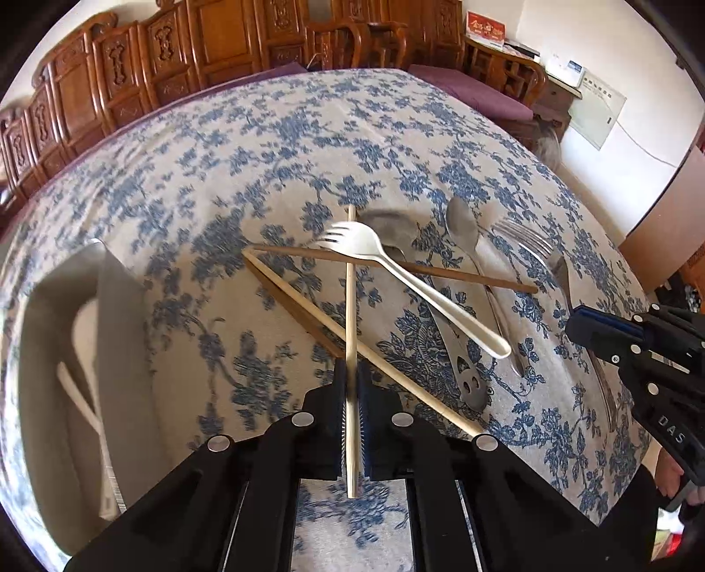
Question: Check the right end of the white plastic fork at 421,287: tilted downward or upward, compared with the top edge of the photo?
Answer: down

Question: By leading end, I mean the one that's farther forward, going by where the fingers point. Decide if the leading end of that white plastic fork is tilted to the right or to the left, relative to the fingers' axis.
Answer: left

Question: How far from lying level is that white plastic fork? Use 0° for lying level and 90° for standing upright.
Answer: 1°

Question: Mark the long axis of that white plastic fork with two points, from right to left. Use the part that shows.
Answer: 507,359 and 330,220

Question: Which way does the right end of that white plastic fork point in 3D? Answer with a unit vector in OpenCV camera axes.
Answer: [0.74, 0.60, -0.30]

